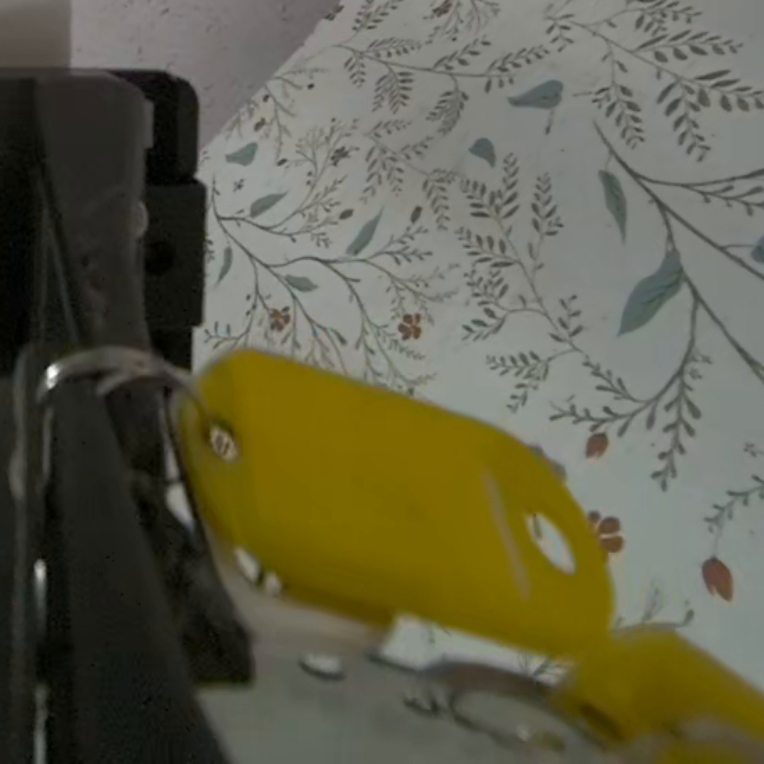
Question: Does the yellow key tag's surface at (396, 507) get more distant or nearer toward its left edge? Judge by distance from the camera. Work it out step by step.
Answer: Normal (right, down, forward): (0.50, -0.53, -0.68)
Result: nearer

